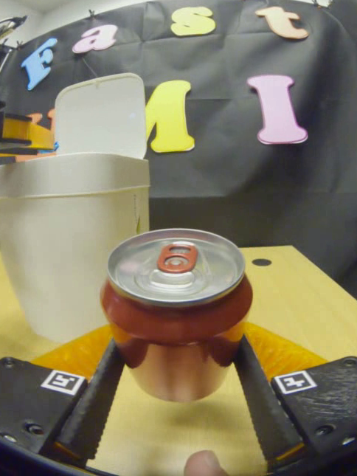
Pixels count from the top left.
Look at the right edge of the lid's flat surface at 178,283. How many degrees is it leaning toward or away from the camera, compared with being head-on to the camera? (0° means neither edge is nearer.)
0°
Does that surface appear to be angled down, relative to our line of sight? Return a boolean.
False
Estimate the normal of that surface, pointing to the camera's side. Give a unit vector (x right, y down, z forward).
[-0.01, -0.82, -0.58]
